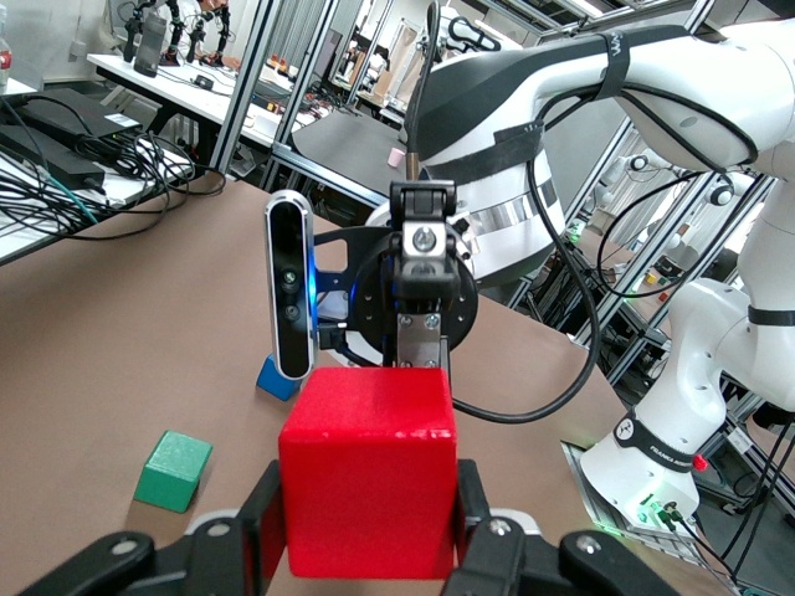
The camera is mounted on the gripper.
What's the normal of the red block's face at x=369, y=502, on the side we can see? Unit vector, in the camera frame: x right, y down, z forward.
[-0.01, 0.19, -0.98]

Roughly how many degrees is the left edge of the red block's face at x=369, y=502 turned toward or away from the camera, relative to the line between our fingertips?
0°

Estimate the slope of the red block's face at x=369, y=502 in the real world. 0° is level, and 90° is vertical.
78°

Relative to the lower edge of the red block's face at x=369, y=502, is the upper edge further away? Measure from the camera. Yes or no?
no

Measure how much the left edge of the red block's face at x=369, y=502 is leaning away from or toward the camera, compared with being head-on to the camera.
away by 4°

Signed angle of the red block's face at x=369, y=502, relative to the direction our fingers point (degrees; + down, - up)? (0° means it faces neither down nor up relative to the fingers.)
7

